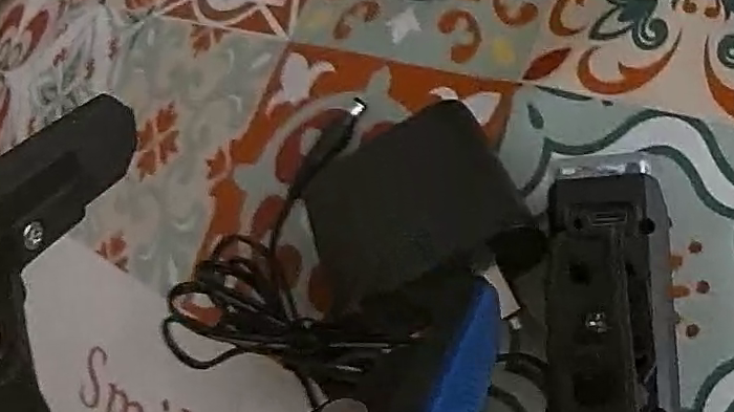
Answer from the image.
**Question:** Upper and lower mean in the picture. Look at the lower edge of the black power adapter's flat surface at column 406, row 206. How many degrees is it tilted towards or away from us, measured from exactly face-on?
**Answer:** towards us by 26 deg

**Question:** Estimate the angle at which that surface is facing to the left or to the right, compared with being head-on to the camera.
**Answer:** to the left by 23 deg

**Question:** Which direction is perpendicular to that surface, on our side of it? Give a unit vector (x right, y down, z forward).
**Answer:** [-0.40, -0.41, -0.82]

